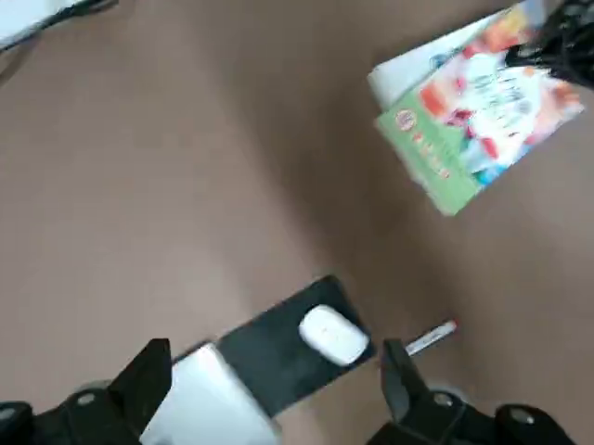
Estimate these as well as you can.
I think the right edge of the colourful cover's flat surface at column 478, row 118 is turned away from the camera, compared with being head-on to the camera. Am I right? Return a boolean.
True
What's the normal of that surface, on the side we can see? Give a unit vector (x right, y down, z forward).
x=0.08, y=0.13, z=-0.99
